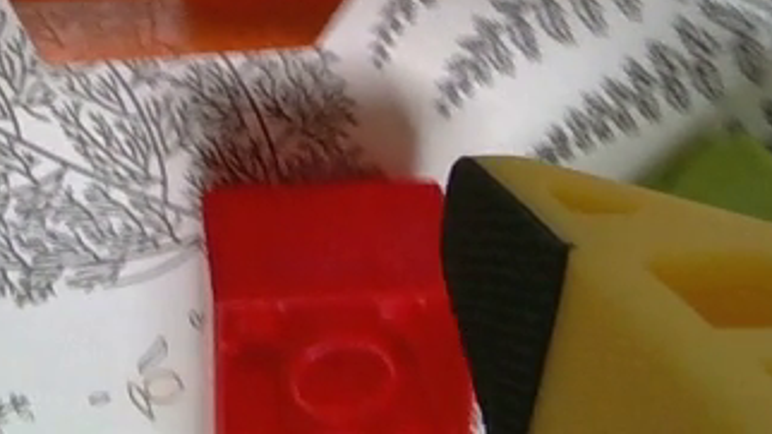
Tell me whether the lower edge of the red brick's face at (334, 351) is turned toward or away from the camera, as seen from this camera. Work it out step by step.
Normal (right, down, forward): x=0.27, y=0.68, z=-0.68
Result: away from the camera
